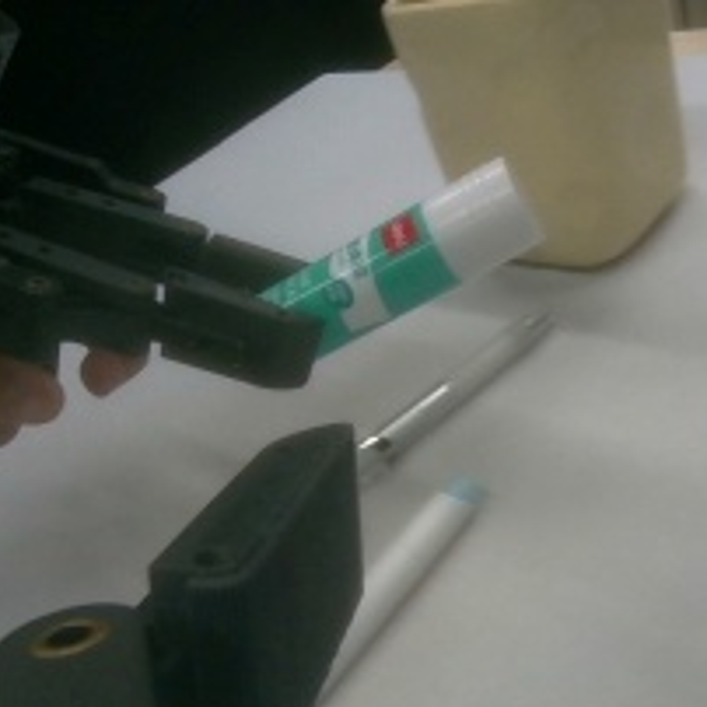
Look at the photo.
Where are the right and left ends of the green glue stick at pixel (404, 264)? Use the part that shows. (526, 200) and (280, 329)
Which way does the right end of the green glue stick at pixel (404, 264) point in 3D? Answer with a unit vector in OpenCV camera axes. [0.83, -0.44, -0.35]
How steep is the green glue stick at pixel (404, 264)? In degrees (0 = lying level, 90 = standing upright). 10 deg
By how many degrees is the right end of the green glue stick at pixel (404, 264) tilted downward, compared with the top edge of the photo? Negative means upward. -28
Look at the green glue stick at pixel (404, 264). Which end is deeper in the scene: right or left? left
